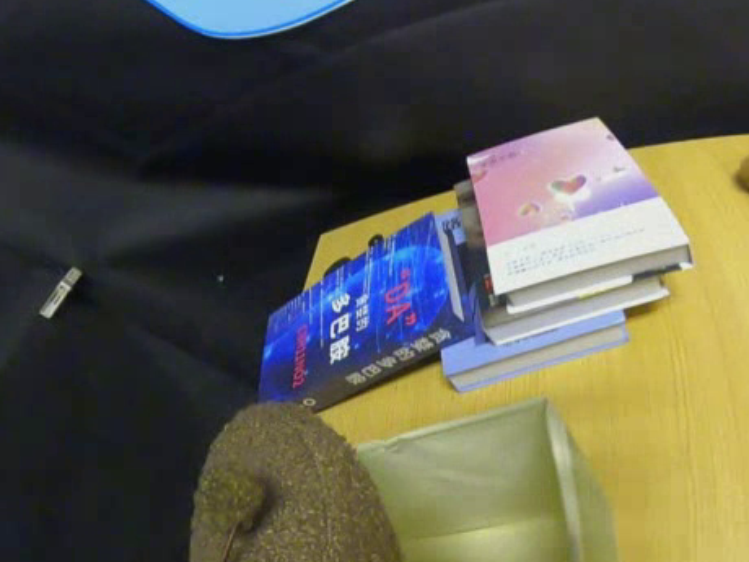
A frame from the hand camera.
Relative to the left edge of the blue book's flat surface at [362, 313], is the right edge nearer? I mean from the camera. yes
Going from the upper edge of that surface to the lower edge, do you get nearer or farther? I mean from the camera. nearer
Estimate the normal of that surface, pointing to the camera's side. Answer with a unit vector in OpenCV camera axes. [-0.67, -0.54, -0.51]
